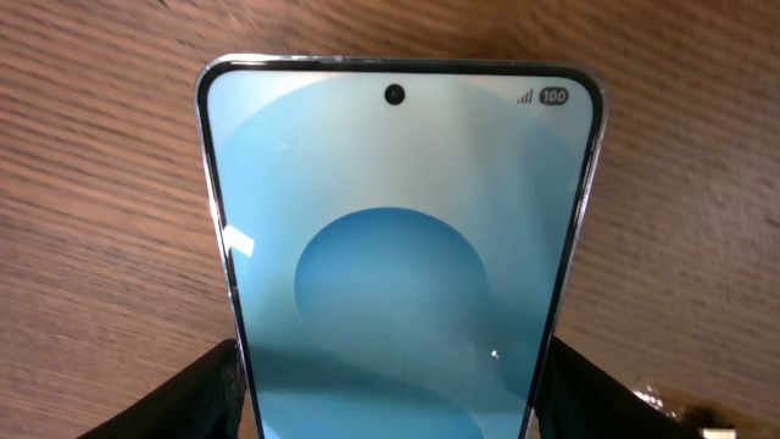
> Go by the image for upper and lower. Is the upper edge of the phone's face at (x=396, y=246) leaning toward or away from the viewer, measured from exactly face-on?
toward
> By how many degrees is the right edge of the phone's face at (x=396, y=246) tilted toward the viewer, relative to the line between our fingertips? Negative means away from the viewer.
2
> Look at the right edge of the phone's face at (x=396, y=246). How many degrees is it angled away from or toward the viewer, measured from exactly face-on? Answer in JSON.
{"direction": "toward", "degrees": 2}
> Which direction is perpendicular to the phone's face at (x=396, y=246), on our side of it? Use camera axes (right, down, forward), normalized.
[-0.05, 0.39, -0.92]
